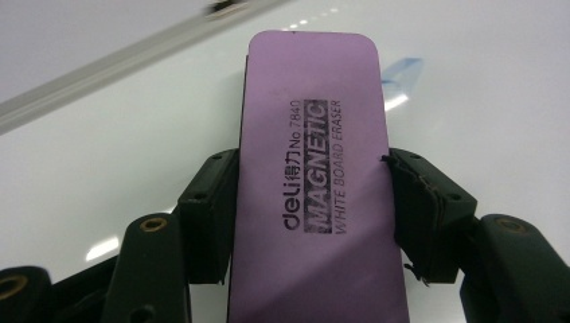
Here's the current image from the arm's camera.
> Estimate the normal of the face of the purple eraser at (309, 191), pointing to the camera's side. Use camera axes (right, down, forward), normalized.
x=0.03, y=-0.34, z=-0.94
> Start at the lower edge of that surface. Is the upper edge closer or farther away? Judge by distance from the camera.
farther away
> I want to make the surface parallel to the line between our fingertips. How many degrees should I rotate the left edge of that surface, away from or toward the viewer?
turn it 2° away from the viewer
